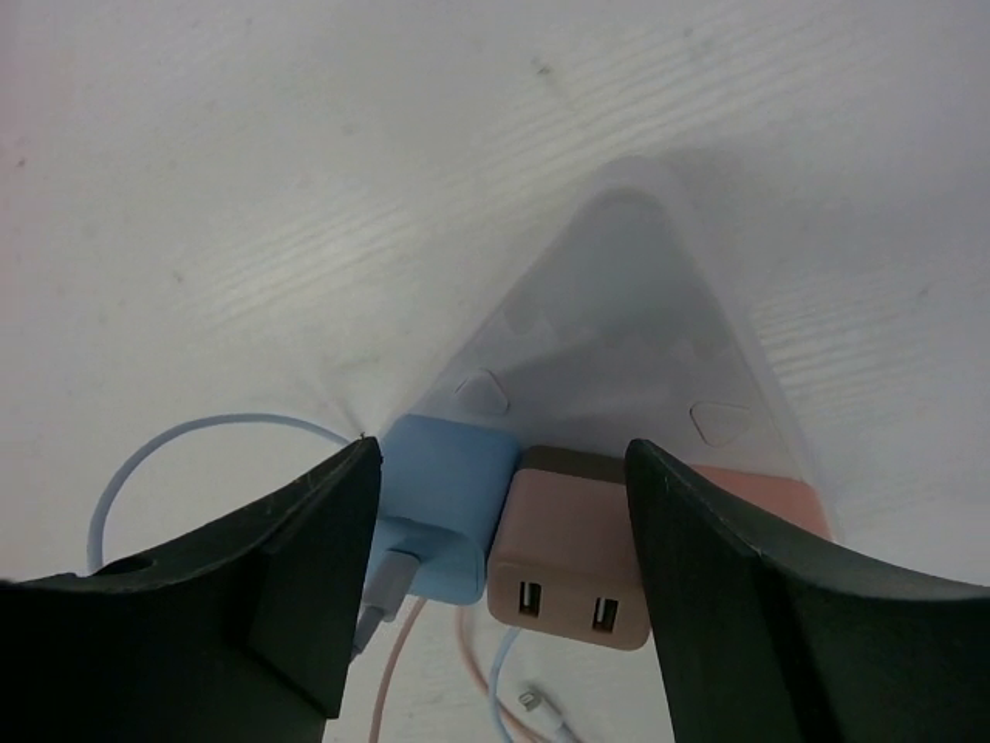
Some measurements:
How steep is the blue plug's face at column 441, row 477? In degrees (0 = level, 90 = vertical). 77°.
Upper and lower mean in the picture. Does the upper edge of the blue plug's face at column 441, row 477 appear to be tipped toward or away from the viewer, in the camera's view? Away.
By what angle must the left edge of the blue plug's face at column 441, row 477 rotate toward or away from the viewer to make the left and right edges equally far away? Turn it 4° away from the viewer.
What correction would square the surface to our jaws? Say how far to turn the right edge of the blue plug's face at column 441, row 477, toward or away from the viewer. Turn it 7° toward the viewer.
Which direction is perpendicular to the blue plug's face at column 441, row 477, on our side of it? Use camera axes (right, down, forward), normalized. x=0.10, y=-0.84, z=-0.54
